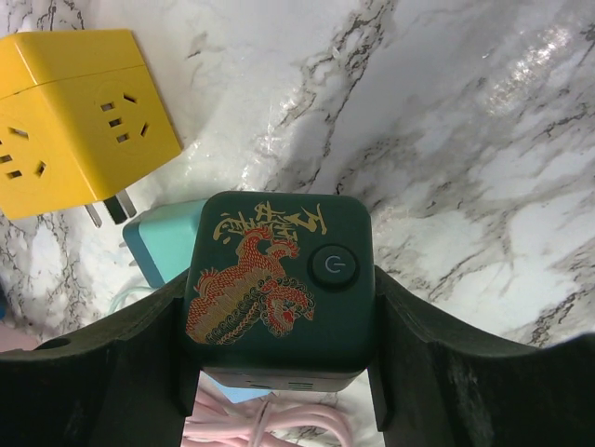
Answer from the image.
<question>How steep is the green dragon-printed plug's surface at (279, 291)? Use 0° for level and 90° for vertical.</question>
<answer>56°</answer>
